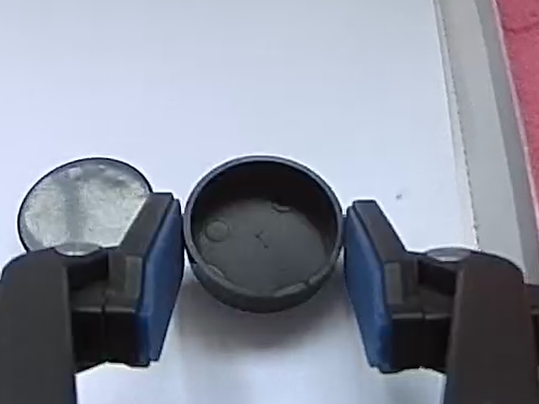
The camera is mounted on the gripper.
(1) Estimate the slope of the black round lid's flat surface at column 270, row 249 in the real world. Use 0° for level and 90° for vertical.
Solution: 42 deg.
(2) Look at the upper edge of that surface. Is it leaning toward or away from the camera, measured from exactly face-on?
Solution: Toward the camera.
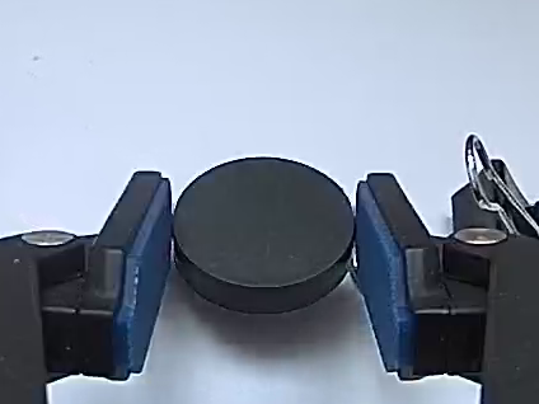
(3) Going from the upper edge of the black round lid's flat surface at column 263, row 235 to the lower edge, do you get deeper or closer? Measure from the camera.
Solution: Closer.
